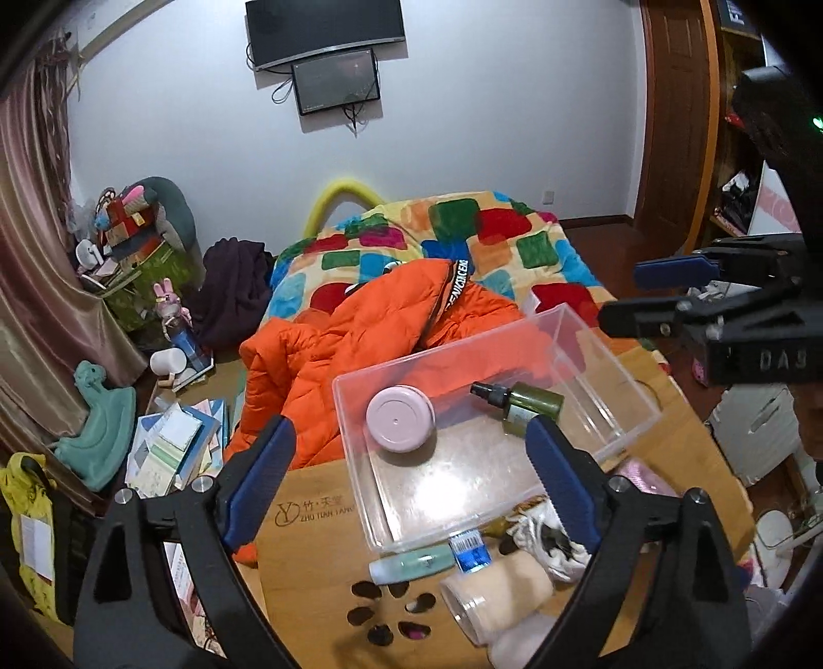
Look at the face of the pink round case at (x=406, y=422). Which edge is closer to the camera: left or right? right
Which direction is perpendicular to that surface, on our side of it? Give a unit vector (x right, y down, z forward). (-0.23, -0.09, -0.97)
